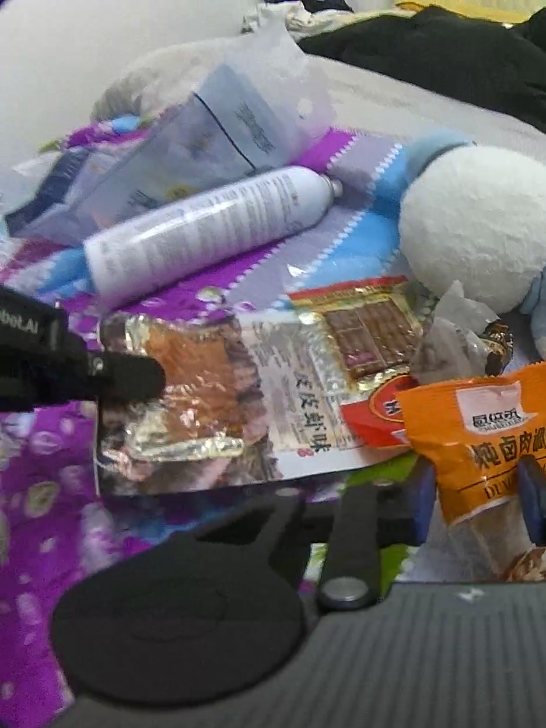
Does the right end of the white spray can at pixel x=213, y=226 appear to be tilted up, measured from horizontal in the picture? Yes.
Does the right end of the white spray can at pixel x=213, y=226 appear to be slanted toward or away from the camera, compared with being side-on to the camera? Away.
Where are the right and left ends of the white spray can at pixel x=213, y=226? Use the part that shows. x=339, y=183 and x=93, y=282
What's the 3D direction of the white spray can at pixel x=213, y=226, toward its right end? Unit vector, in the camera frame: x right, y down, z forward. [0.85, -0.46, 0.27]
